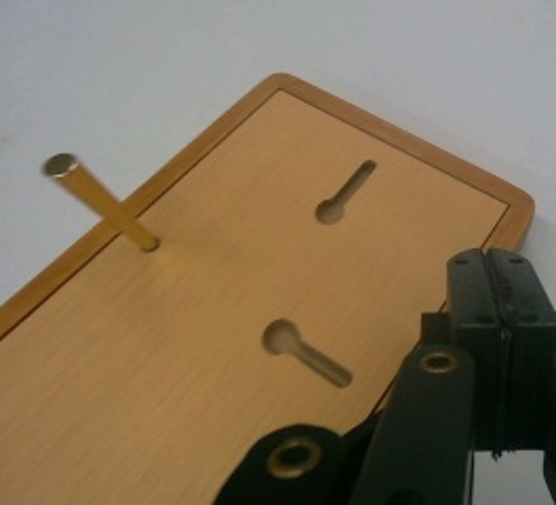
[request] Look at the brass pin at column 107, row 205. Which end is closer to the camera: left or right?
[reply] Left.
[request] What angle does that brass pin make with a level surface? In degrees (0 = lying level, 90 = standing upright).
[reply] 88°.
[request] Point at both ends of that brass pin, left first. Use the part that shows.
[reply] column 52, row 158 and column 155, row 248
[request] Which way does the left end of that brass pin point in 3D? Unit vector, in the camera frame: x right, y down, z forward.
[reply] [-0.29, -0.47, -0.83]
